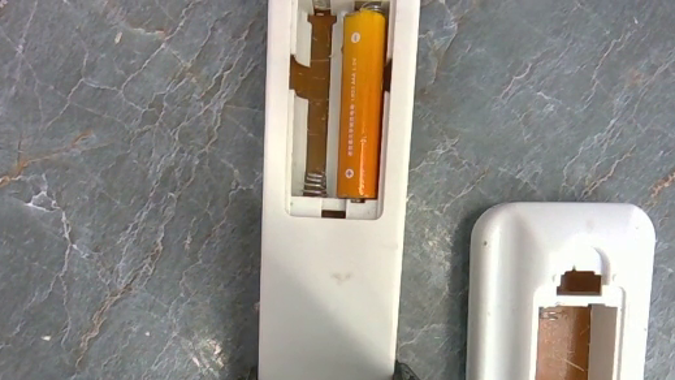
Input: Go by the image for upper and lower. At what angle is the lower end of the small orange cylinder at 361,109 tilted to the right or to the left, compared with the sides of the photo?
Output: Left by 3 degrees
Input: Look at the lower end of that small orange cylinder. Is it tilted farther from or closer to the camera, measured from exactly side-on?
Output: Closer
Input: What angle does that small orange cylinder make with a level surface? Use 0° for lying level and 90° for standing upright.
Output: 1 degree
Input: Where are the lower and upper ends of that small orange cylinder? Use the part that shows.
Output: 356,199 and 367,9
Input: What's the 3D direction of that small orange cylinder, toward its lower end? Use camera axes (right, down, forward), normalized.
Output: x=-0.05, y=0.99, z=-0.10
